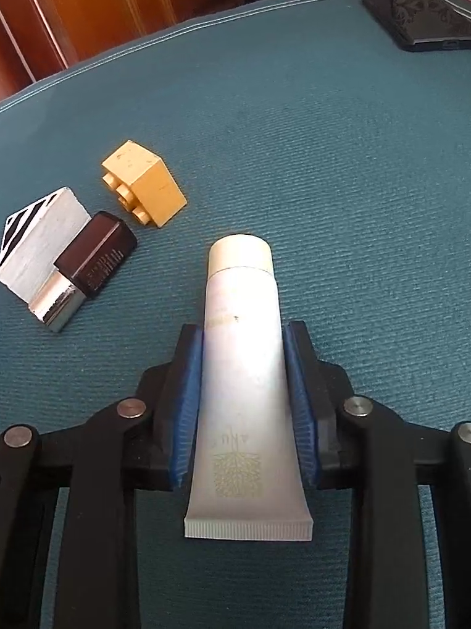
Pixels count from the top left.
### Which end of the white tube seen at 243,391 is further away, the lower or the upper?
Upper.

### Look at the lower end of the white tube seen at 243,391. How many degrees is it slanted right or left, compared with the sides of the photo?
Right by 1°.

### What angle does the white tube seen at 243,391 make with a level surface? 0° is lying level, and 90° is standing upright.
8°.

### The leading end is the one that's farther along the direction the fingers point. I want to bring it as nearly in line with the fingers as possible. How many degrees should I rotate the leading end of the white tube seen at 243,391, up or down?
Turn it down by 27°.

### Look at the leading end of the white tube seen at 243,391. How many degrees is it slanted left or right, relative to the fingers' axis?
Left by 1°.

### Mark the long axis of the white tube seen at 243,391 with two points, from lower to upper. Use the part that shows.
246,545 and 239,234

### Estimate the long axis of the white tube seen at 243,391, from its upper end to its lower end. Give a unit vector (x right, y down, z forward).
x=0.01, y=0.80, z=-0.60

